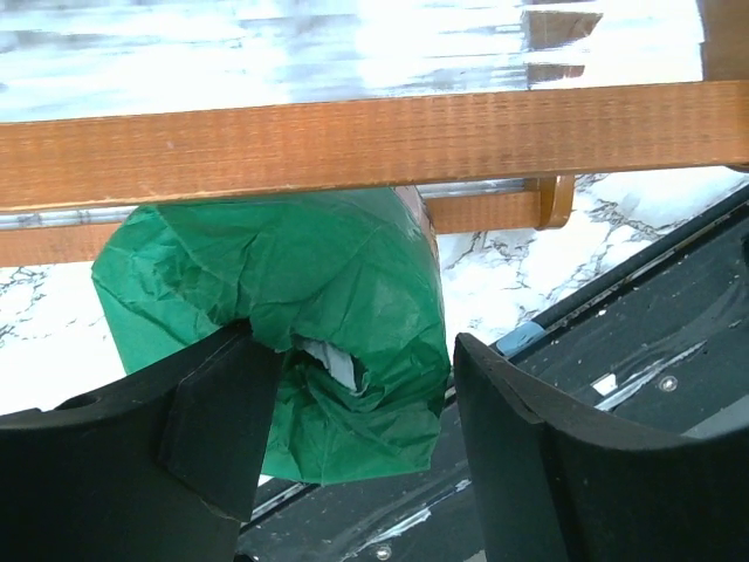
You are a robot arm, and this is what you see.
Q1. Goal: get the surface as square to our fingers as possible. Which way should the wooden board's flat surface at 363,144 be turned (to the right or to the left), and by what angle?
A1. Turn it 5° left.

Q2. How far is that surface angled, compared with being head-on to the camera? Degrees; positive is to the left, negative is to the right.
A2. -2

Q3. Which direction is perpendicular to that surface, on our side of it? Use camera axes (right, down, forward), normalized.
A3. x=0.05, y=0.16, z=-0.99

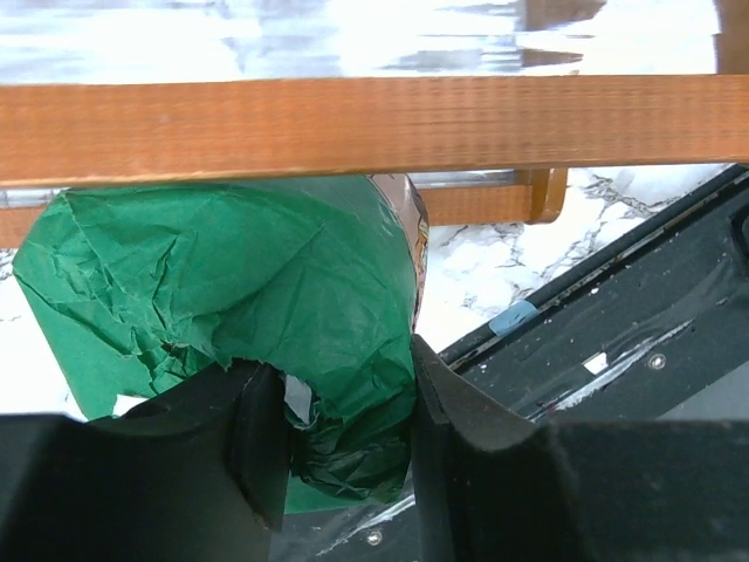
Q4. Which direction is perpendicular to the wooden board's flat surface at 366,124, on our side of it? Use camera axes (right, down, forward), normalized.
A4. x=0.11, y=0.25, z=-0.96

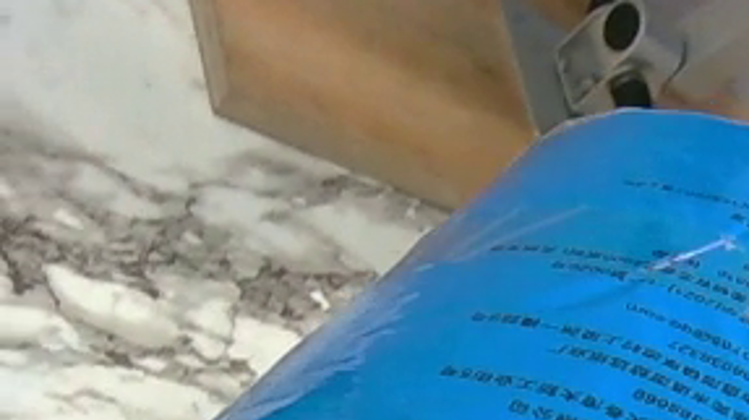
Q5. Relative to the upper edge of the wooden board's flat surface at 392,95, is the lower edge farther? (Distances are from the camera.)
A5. Nope.

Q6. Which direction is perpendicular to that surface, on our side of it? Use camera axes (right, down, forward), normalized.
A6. x=0.56, y=-0.55, z=-0.62

